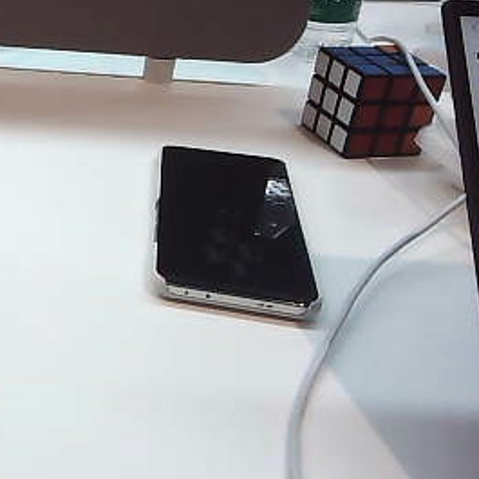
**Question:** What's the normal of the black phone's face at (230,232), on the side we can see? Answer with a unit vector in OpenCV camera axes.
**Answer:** (0.20, -0.85, -0.49)

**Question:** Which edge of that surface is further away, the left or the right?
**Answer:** The right edge.

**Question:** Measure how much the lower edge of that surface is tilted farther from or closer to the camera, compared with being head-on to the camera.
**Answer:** Closer to the camera by 60 degrees.

